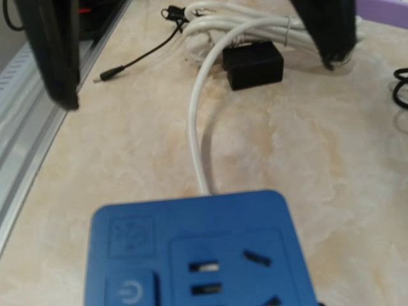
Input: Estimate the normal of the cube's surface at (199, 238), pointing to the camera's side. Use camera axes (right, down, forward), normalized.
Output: x=0.01, y=-0.67, z=-0.75
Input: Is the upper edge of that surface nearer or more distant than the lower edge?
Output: more distant
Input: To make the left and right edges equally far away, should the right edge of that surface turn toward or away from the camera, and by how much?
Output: 0°
